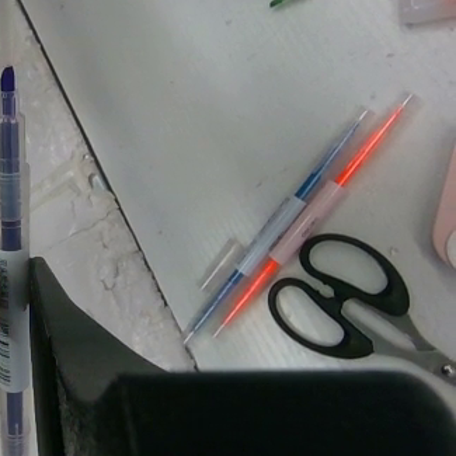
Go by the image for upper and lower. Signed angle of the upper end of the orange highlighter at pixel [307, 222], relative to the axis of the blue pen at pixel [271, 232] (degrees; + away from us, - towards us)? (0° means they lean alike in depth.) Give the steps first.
Ends: upper [412, 94]; lower [214, 336]
Axis, lower to upper (right, down, forward): x=0.58, y=-0.80, z=-0.15
Other ends: upper [366, 111]; lower [184, 342]
Other axis, lower to upper: x=0.58, y=-0.80, z=-0.15
Result: 0
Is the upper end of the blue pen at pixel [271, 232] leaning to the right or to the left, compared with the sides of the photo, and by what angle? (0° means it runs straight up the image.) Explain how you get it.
Ends: upper [366, 111]; lower [184, 342]
Result: to the right by 38°
